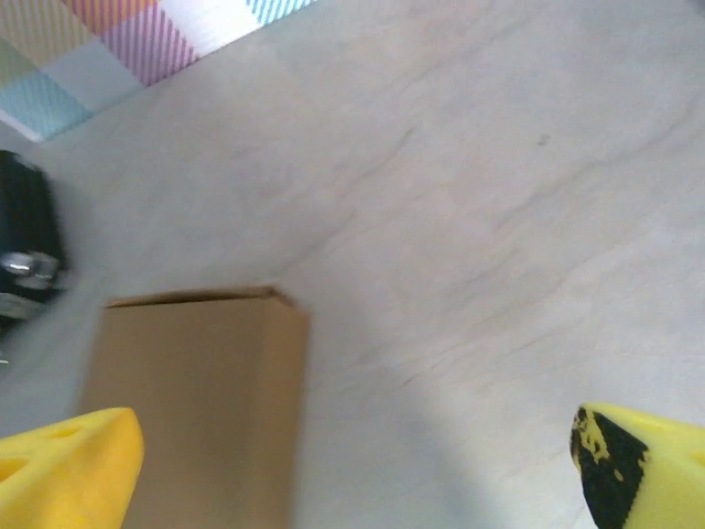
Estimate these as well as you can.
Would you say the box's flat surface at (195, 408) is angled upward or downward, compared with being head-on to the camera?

up

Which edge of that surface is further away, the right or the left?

left

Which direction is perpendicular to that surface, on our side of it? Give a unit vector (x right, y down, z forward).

x=-0.32, y=-0.38, z=-0.87

